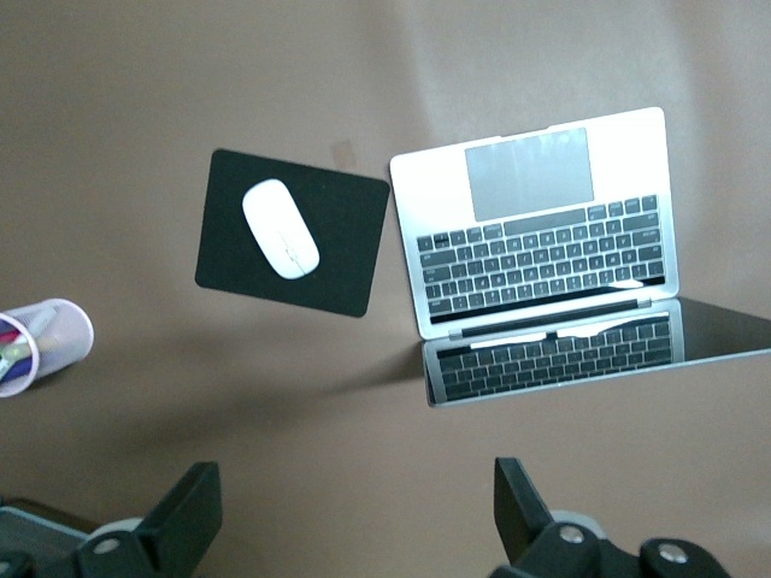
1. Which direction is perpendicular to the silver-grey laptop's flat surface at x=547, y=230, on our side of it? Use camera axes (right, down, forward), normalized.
(-0.04, 0.14, -0.99)
